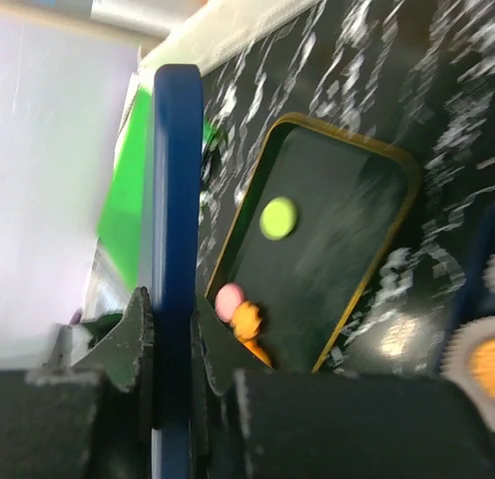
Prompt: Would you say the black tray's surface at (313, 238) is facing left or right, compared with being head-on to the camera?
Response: left

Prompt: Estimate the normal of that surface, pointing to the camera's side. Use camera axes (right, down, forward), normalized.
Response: x=-0.70, y=-0.03, z=-0.71

